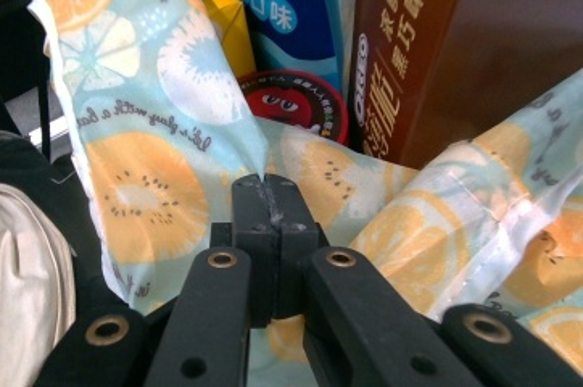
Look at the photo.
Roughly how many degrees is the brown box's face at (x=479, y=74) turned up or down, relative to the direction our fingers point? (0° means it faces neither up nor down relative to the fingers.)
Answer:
34° down
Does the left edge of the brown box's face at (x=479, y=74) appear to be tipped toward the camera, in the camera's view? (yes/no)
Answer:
Yes
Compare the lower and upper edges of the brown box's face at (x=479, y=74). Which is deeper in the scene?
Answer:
The lower edge
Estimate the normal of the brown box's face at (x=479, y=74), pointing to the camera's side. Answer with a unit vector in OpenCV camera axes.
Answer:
x=0.19, y=0.78, z=-0.60
